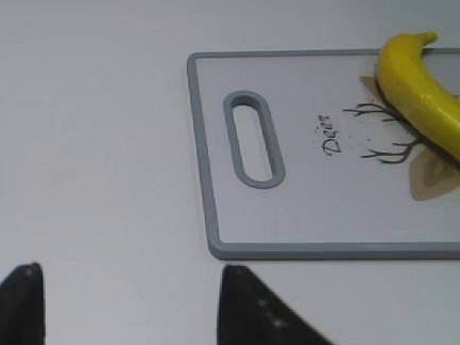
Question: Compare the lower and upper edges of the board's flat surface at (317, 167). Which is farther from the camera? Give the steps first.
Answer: Normal (right, down, forward): [0.14, -0.63, -0.77]
Result: upper

